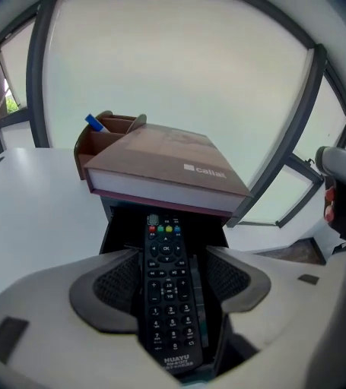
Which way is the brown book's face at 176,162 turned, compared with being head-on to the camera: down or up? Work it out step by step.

Normal (right, down, forward): (0.19, -0.72, -0.66)
Result: Up.

